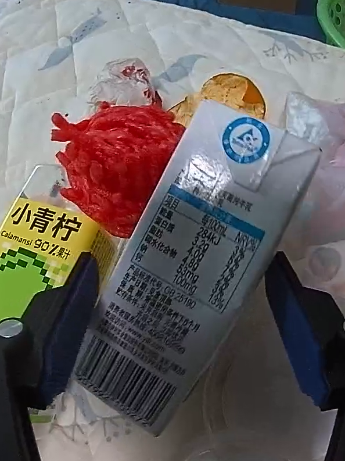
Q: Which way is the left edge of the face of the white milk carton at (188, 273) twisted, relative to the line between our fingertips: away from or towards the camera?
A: Away from the camera.
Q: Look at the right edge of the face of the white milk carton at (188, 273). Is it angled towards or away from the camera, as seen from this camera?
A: Towards the camera.
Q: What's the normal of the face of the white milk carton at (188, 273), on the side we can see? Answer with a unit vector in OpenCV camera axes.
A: [-0.26, 0.01, -0.97]
